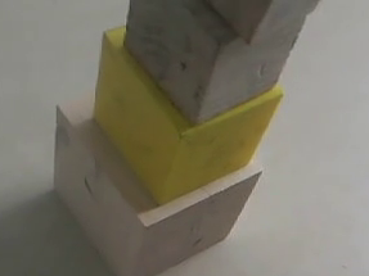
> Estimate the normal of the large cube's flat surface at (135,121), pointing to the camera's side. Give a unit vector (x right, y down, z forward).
x=-0.79, y=0.36, z=-0.50
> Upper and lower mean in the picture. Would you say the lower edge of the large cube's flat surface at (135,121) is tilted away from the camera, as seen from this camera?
yes
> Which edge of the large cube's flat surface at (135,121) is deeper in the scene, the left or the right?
left
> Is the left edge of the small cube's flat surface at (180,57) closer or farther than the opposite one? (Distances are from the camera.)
farther
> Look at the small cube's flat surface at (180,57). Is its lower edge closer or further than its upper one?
further
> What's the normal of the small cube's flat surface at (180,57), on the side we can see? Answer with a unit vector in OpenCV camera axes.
x=-0.75, y=0.41, z=-0.52
